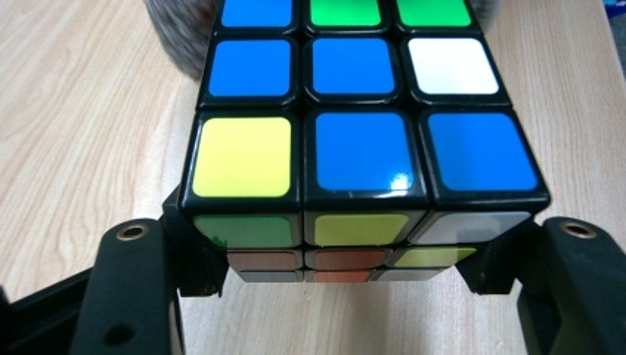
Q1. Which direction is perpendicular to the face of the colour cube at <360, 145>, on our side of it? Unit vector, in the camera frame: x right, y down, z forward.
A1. [-0.01, -0.41, -0.91]

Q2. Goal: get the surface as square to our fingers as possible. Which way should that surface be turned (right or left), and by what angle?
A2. turn it right by 1°

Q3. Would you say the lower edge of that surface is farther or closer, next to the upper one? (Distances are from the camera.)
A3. closer

